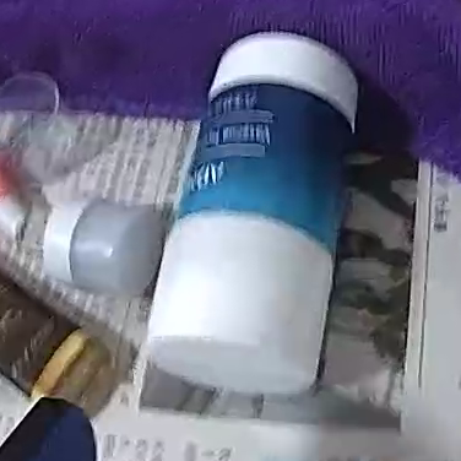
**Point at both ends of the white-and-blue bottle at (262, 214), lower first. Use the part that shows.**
(233, 394) and (296, 34)

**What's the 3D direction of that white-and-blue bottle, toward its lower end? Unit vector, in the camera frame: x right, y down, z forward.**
(-0.17, 0.89, -0.42)

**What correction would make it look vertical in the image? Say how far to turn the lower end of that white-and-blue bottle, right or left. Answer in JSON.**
{"turn": "right", "degrees": 10}

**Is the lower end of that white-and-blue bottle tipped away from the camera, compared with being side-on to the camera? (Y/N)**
N

